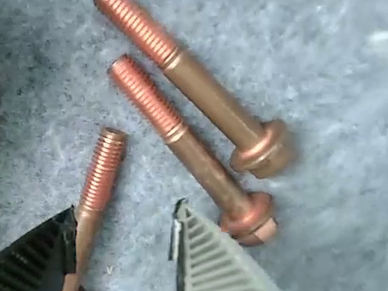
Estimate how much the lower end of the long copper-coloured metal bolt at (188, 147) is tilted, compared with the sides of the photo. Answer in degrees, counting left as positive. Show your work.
Ends: lower (266, 240); upper (116, 60)
Result: -40
